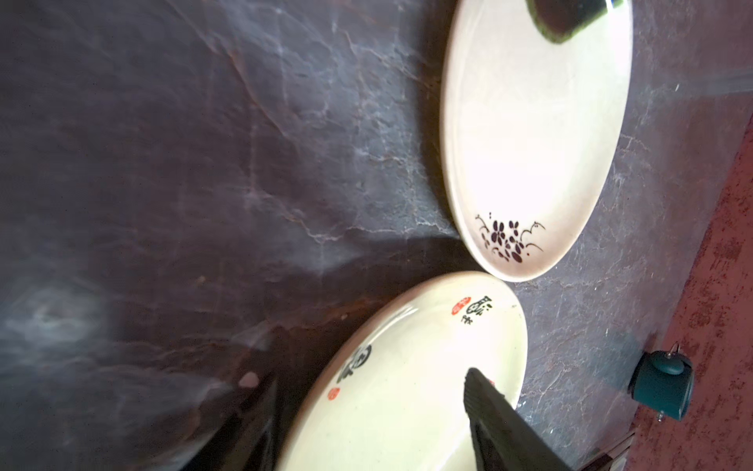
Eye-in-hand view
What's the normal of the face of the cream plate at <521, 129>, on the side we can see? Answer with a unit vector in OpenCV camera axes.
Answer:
(0.50, 0.22, -0.84)
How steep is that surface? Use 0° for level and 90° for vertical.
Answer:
3 degrees.
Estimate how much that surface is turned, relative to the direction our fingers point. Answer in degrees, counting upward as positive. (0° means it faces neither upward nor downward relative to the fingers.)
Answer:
13
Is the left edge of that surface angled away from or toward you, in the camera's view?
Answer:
Toward.
